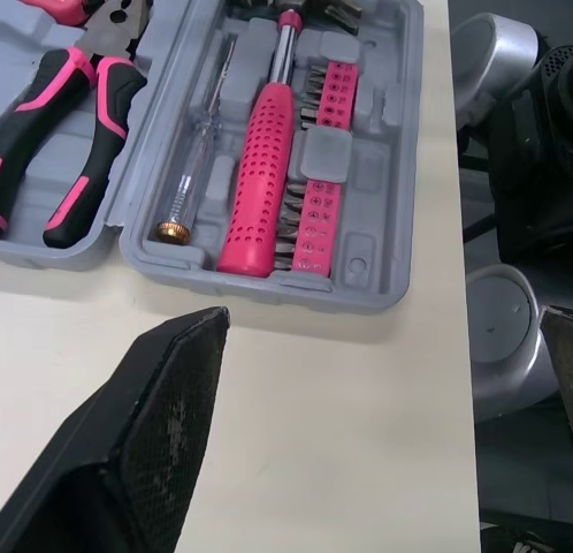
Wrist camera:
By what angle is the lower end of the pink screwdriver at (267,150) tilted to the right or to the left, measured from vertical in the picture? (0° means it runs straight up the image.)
10° left.
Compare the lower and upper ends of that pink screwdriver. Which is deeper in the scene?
Upper.
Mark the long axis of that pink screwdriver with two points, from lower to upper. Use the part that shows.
(246,275) and (291,9)
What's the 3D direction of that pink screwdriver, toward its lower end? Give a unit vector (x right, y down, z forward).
x=-0.12, y=0.92, z=-0.38
